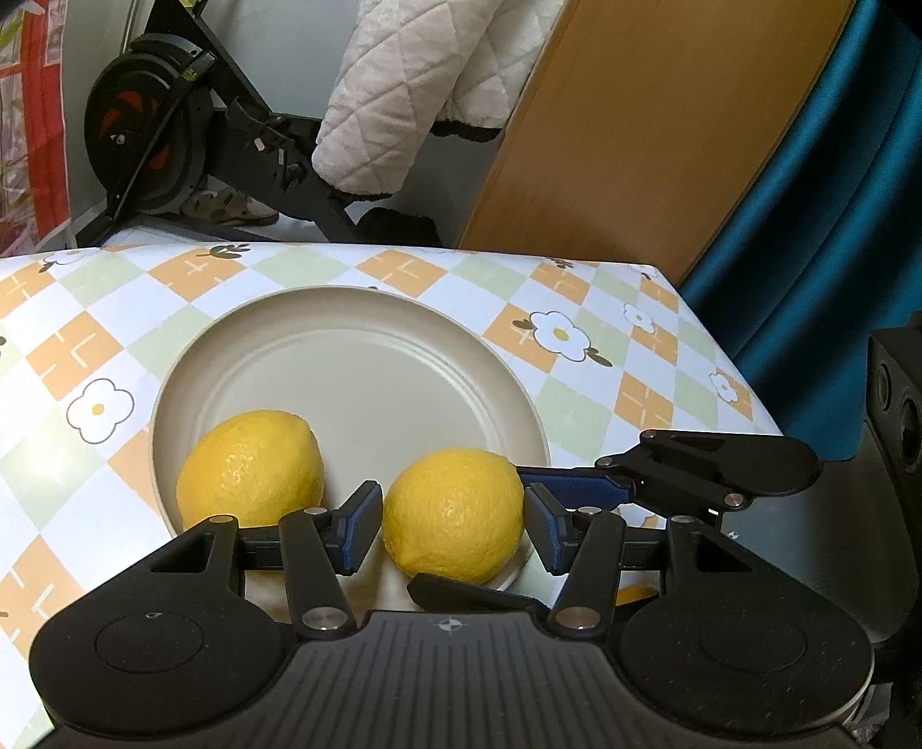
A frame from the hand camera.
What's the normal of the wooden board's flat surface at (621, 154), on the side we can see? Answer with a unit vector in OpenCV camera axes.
(-0.13, 0.71, -0.69)
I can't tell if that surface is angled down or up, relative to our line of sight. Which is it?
Down
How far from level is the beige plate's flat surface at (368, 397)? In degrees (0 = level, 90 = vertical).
4°
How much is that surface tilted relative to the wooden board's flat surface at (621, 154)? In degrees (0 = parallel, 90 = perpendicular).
87°
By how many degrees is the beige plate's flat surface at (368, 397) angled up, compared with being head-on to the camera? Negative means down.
34
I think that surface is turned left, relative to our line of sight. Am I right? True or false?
False
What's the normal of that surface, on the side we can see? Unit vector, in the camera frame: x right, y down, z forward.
(0.34, -0.58, -0.74)
